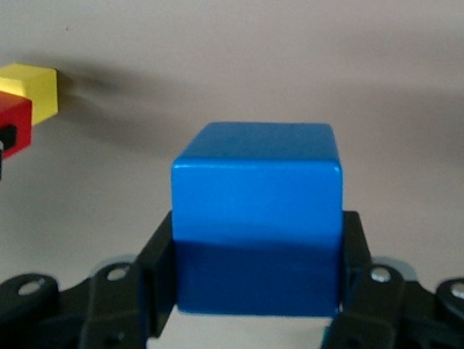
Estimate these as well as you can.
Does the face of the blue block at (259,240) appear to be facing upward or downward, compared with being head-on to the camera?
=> Down
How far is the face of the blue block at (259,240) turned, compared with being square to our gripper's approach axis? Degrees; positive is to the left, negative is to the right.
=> 7
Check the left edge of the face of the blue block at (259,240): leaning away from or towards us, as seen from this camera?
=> Away
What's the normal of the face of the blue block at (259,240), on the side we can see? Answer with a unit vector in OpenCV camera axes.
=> [-0.24, 0.28, -0.93]
